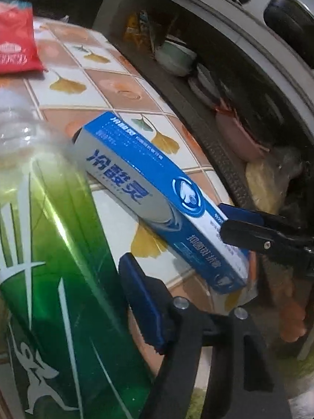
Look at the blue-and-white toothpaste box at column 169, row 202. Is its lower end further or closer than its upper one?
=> further
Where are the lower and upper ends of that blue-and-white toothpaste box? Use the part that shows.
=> column 240, row 290 and column 84, row 122
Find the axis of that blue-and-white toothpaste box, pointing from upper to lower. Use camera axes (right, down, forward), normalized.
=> x=0.69, y=0.70, z=0.18
